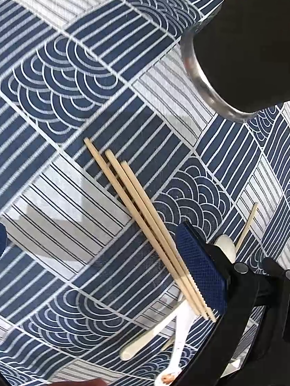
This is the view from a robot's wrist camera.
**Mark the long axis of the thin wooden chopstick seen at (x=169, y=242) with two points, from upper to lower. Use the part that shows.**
(x=123, y=161) and (x=210, y=324)

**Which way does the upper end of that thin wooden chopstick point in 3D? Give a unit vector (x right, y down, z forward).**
[-0.49, -0.85, -0.20]

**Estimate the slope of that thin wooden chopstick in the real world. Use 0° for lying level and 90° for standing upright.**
5 deg

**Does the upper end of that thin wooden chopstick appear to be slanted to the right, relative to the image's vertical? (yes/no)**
no

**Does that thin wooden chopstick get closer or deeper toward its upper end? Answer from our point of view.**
closer

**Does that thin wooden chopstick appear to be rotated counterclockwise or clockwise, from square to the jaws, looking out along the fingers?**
CCW

